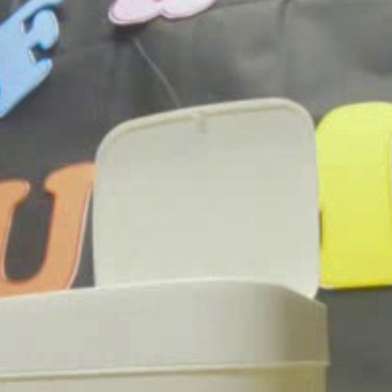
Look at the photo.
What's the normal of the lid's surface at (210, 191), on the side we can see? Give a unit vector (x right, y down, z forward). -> x=-0.37, y=-0.16, z=-0.91
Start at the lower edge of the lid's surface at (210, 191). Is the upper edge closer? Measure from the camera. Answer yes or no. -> No
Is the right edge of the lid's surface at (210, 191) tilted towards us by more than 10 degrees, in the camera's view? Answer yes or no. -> Yes
